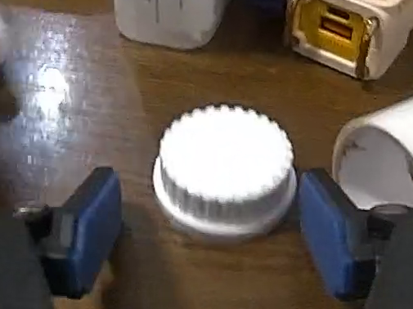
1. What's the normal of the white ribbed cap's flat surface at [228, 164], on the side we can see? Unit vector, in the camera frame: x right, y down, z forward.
[0.01, -0.69, -0.73]
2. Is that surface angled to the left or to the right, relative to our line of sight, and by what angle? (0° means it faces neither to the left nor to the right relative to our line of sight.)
right by 3°
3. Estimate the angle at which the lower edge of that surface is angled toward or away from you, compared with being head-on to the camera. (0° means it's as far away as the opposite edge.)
toward by 42°
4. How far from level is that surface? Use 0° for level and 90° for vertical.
0°
